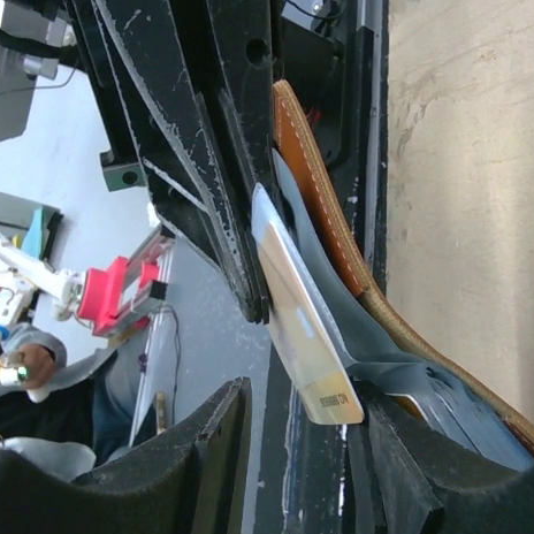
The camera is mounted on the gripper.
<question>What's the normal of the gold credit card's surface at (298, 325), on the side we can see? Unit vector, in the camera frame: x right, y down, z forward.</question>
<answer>[-0.92, 0.31, -0.26]</answer>
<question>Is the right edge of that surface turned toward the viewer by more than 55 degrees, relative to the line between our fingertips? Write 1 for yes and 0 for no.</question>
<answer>1</answer>
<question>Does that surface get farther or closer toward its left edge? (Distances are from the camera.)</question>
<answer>Farther.</answer>
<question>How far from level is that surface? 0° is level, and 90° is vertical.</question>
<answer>34 degrees.</answer>
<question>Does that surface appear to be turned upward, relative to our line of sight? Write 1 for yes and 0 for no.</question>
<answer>0</answer>
